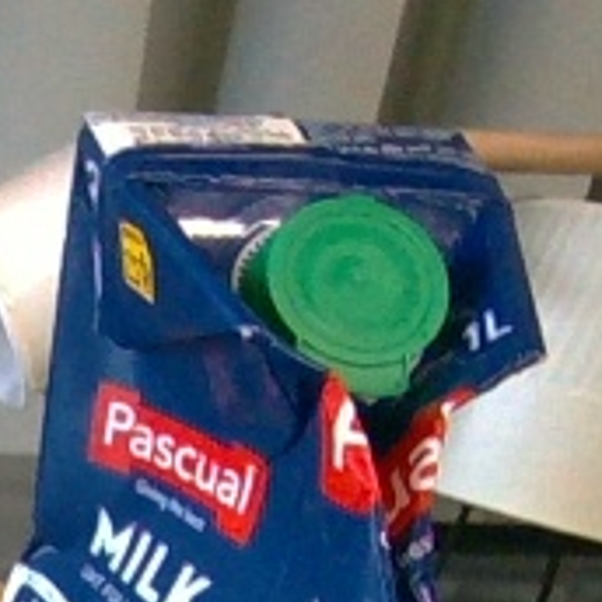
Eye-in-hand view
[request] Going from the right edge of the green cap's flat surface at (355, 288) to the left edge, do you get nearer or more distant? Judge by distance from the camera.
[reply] nearer
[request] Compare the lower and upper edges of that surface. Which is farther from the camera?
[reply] upper
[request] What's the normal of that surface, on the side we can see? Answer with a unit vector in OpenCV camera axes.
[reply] (0.33, -0.57, -0.76)
